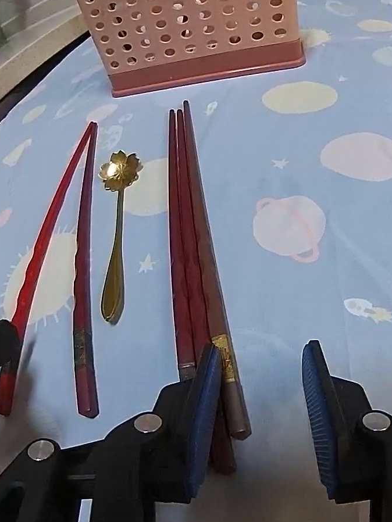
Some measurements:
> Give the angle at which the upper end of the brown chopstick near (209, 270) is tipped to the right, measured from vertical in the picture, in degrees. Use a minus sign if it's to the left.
-10
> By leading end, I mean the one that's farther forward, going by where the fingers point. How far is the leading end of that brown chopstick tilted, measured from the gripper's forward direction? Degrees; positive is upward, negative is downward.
38
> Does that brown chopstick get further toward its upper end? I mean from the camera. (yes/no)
Yes
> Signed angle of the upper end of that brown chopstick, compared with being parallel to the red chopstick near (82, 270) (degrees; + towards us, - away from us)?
1
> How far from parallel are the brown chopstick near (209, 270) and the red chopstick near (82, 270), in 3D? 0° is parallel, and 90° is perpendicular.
5°
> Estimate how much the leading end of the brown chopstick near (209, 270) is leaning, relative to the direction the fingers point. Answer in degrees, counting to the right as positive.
-16
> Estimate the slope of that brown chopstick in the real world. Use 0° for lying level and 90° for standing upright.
1°
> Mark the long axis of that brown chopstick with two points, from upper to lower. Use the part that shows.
(184, 101) and (242, 439)
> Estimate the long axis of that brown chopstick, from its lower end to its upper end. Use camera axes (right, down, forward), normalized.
(-0.11, -0.77, 0.63)
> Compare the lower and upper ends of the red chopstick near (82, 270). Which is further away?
Upper
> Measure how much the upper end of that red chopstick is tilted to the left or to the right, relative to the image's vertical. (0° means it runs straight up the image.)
Right by 1°
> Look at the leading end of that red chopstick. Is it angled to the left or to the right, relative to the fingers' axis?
Left
